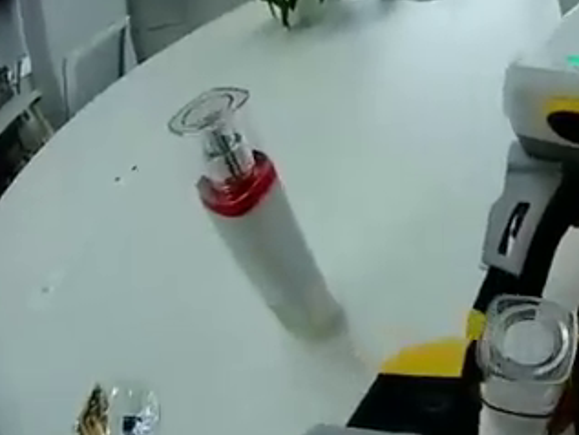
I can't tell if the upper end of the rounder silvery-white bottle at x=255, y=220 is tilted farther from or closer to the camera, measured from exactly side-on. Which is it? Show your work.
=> Ends: upper x=201, y=94; lower x=328, y=337
Axis, lower to upper (right, down, forward): [-0.37, -0.75, -0.54]
Result: closer
